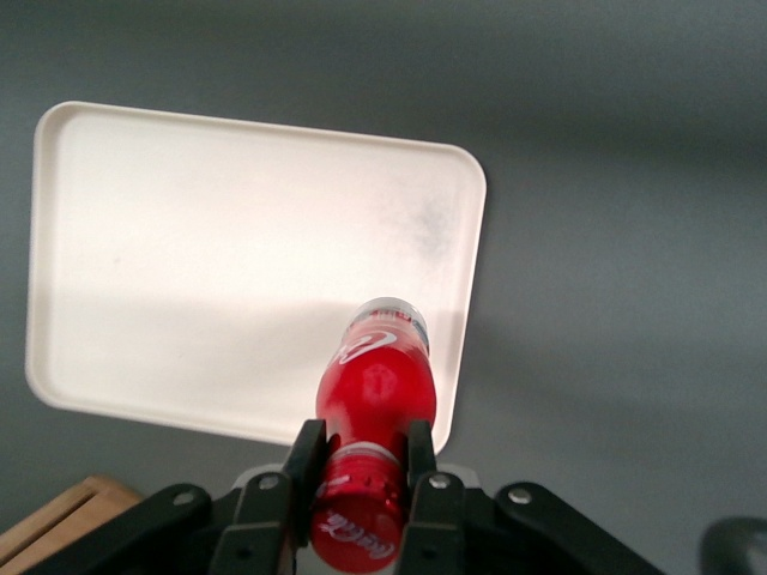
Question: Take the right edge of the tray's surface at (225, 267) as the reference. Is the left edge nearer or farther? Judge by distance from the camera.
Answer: Farther.

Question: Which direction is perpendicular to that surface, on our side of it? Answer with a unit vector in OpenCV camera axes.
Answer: x=-0.07, y=0.11, z=-0.99

